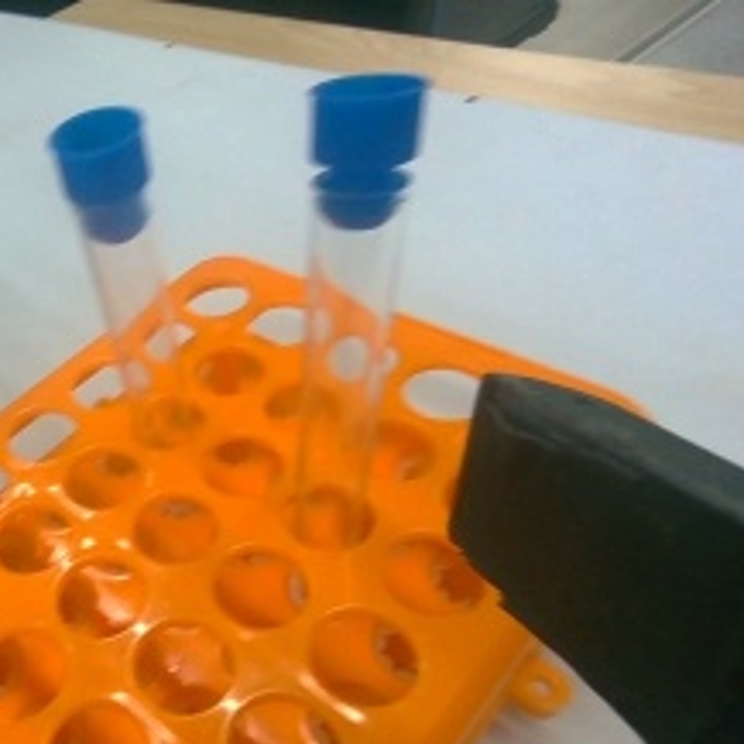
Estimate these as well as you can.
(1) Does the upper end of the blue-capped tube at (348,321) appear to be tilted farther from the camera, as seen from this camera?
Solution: no
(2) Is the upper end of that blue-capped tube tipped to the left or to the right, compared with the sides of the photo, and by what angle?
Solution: 5° right
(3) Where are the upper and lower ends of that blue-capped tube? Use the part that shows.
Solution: (369,75) and (327,547)
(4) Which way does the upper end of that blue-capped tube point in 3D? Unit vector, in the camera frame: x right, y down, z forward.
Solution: (0.08, -0.80, -0.59)
